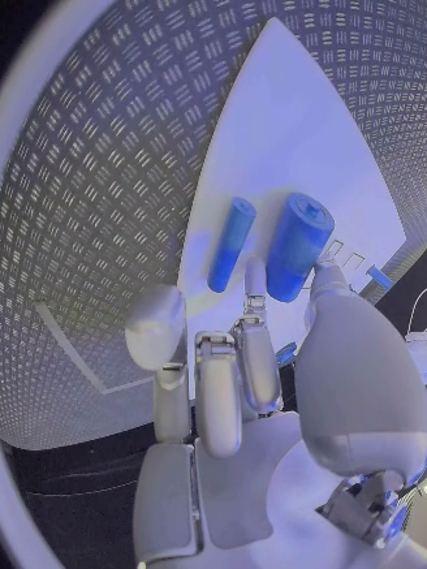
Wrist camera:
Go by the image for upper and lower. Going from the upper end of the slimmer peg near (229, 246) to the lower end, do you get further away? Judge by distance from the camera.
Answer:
Yes.
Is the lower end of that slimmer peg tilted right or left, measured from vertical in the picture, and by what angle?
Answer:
Left by 22 degrees.
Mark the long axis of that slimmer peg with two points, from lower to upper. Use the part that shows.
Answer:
(212, 290) and (248, 202)
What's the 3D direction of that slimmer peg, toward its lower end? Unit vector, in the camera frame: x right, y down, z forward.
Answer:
x=-0.30, y=0.66, z=0.69
